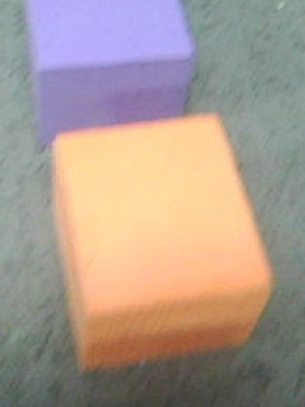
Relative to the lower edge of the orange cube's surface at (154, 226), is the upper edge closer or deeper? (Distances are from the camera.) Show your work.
Normal (right, down, forward): (0.08, -0.44, -0.90)
Result: Deeper.
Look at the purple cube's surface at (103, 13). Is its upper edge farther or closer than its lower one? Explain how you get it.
Normal (right, down, forward): (0.08, -0.42, -0.90)
Result: Farther.
